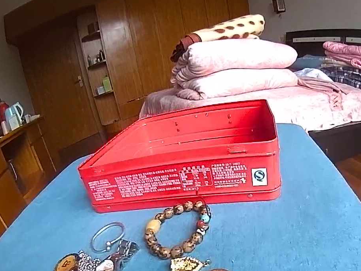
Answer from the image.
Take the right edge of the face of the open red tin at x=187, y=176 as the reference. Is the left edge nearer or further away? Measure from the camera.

further away

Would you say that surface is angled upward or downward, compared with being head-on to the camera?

down

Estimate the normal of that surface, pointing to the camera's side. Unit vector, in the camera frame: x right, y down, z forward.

[-0.26, 0.31, -0.91]

